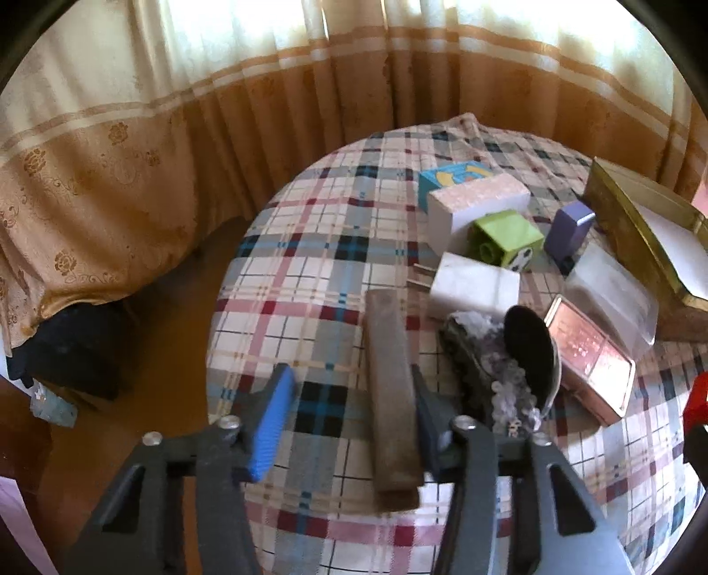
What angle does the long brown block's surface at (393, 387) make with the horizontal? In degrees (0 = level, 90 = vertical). 3 degrees
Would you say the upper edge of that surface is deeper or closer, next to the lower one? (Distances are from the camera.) deeper
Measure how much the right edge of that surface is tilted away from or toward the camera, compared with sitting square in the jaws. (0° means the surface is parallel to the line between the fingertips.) toward by 6 degrees
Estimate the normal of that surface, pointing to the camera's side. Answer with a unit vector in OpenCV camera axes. (-0.08, -0.69, -0.72)
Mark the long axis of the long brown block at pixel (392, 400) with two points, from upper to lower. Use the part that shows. (380, 288) and (399, 511)
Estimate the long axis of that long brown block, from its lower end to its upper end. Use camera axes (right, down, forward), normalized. (-0.03, -0.72, 0.70)
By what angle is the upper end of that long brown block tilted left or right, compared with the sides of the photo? left by 5 degrees
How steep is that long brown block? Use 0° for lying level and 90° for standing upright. 3 degrees
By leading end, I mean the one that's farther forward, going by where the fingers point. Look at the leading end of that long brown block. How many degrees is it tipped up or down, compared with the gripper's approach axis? up by 34 degrees
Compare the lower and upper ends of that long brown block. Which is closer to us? lower
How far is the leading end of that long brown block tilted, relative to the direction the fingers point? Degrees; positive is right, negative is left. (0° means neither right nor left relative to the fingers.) 0
